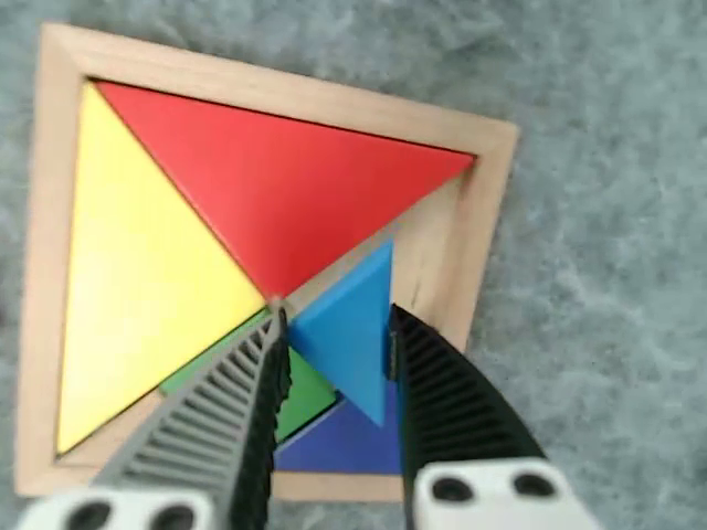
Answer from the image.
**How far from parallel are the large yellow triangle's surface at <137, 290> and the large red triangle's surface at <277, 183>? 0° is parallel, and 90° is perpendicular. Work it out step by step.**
Normal (right, down, forward): x=0.19, y=0.19, z=-0.96
Other normal: x=0.20, y=0.19, z=-0.96
Result: 0°

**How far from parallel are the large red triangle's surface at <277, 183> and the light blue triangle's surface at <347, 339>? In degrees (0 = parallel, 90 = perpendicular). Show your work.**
Normal (right, down, forward): x=0.20, y=0.19, z=-0.96
Other normal: x=-0.26, y=0.20, z=-0.95
Result: 26°

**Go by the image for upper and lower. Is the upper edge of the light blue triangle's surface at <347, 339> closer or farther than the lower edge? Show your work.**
Normal (right, down, forward): x=-0.26, y=0.20, z=-0.95
Result: closer

